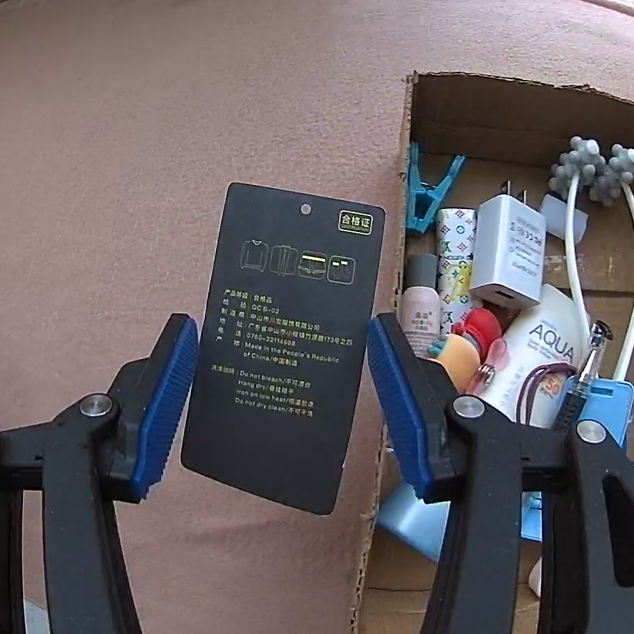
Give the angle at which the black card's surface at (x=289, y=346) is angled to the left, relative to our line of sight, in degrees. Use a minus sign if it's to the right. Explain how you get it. Normal (right, down, forward): x=0.00, y=-0.03, z=-1.00
Result: 4
